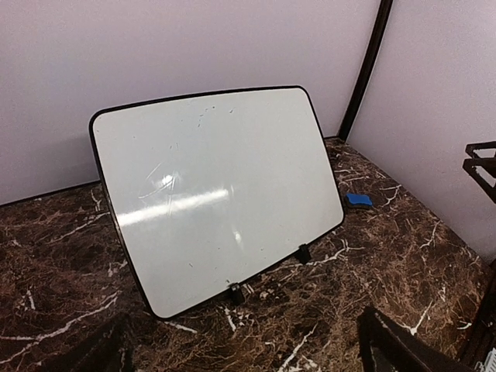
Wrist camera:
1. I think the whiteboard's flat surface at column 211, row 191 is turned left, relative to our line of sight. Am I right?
No.
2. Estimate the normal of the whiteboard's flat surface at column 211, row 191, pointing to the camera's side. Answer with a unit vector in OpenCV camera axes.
(0.53, -0.13, -0.84)
